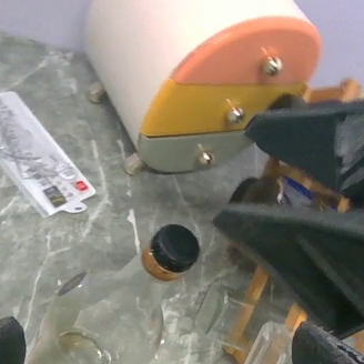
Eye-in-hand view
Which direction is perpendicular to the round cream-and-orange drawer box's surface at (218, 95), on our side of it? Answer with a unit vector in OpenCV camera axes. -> (0.44, 0.78, -0.45)
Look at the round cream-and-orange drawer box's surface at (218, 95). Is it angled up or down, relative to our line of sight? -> down
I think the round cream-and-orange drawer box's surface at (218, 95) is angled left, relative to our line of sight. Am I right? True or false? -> false
